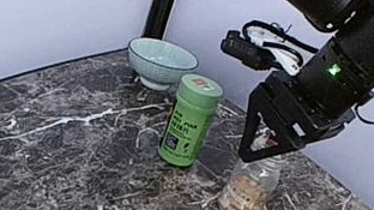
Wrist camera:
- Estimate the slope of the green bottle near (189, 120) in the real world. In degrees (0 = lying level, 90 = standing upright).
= 89°.
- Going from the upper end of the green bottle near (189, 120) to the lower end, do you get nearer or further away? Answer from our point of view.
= Further away.
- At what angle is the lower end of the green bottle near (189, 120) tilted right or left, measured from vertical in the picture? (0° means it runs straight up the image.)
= Left by 21°.
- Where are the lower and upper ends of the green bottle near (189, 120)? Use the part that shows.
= (172, 164) and (205, 77)
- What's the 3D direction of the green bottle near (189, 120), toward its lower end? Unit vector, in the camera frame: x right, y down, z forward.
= (-0.31, 0.85, 0.43)
